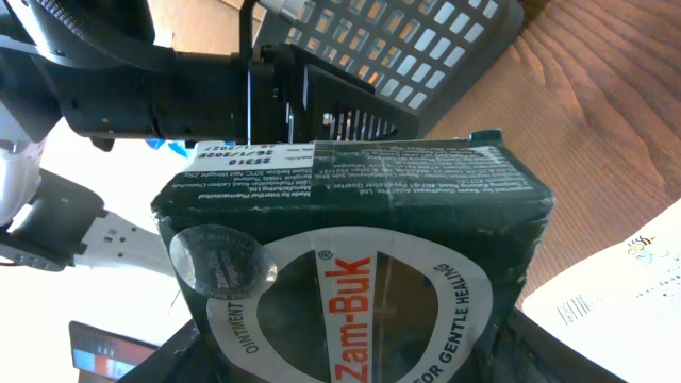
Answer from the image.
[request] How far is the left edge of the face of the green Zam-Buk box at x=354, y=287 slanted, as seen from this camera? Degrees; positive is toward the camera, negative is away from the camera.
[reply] 3
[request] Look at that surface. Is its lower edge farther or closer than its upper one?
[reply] Farther.
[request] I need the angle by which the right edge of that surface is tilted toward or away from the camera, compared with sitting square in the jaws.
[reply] 0°.
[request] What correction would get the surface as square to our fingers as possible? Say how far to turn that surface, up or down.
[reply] Turn it 5° up.
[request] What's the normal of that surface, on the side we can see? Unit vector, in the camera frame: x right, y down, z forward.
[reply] x=0.01, y=0.50, z=-0.87
